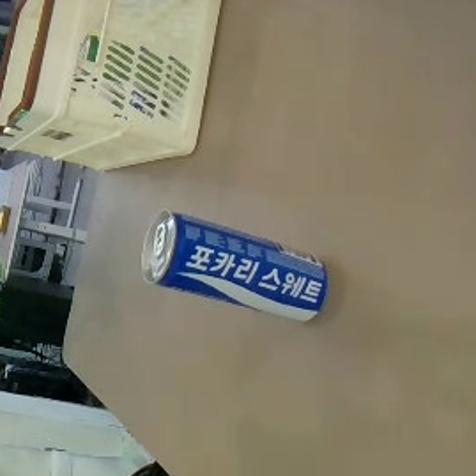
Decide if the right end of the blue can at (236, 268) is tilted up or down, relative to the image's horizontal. Down
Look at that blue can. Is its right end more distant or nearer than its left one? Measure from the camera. More distant
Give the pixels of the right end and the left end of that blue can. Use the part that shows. (326, 295) and (144, 244)
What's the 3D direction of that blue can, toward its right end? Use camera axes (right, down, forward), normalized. x=0.87, y=0.24, z=0.43
